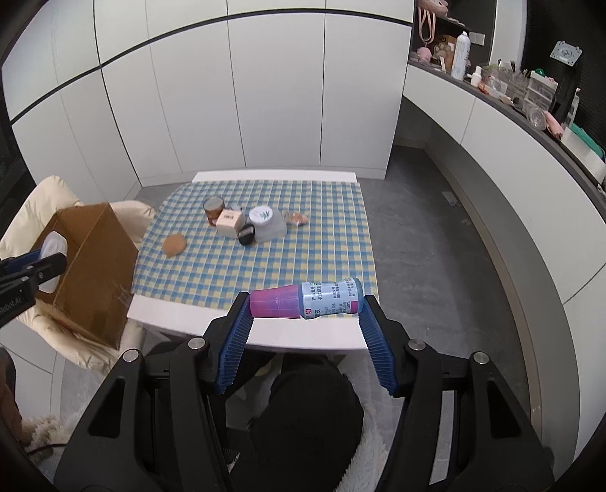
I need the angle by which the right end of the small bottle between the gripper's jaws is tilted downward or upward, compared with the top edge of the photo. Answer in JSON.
{"direction": "up", "degrees": 5}
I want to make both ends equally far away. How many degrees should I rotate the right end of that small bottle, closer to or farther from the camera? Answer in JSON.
{"turn": "farther", "degrees": 1}
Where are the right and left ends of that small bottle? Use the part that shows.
(x=363, y=295) and (x=250, y=305)
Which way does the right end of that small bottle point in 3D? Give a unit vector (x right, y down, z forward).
x=1.00, y=-0.10, z=-0.01
